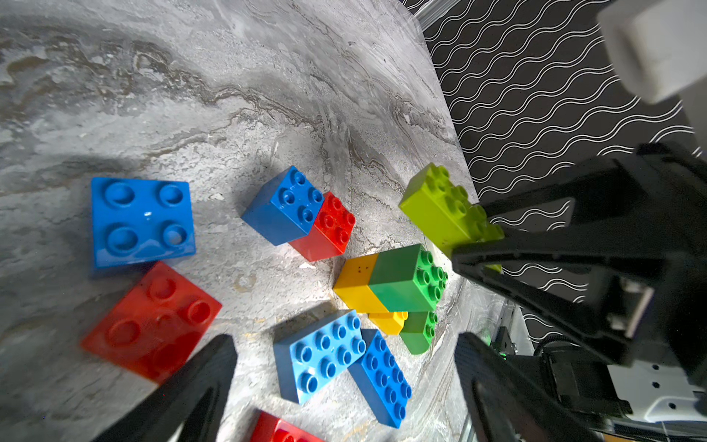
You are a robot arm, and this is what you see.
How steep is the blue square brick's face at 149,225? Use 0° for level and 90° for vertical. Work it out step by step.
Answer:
Normal (right, down, forward): [0.73, -0.26, -0.63]
Up: [0.74, -0.25, -0.63]
Result: 1 degree
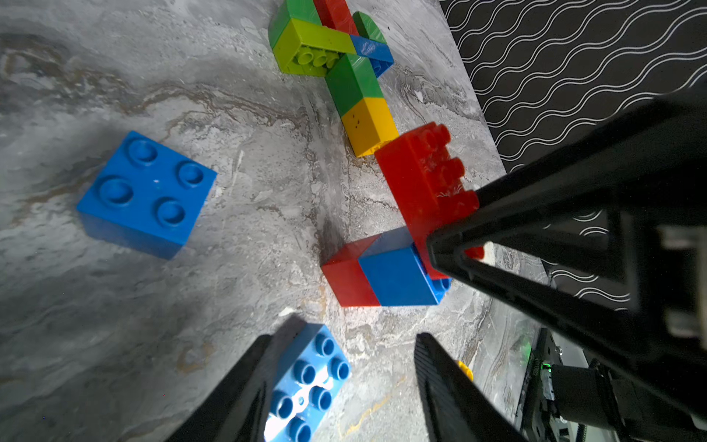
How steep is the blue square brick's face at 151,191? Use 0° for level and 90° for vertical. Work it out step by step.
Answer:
Normal (right, down, forward): [0.64, -0.24, -0.73]
Up: [0.66, -0.25, -0.71]
Result: 2 degrees
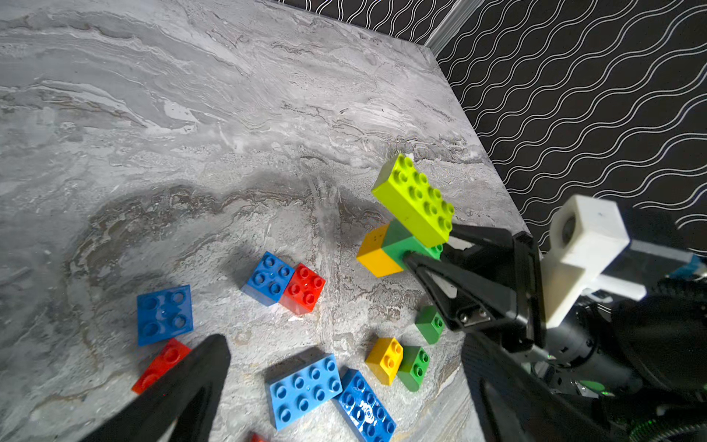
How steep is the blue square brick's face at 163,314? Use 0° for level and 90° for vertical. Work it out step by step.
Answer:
Normal (right, down, forward): [0.50, -0.36, -0.79]
Up: [0.51, -0.36, -0.78]
Result: 1 degree
